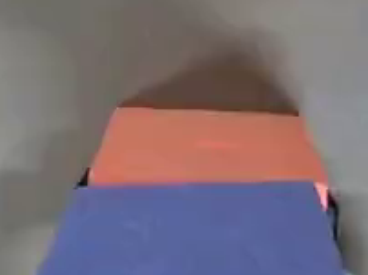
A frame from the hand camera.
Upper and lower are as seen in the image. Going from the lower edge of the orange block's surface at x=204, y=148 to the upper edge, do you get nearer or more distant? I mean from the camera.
More distant
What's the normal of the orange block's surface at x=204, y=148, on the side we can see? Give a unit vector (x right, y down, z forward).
[0.05, -0.93, -0.35]
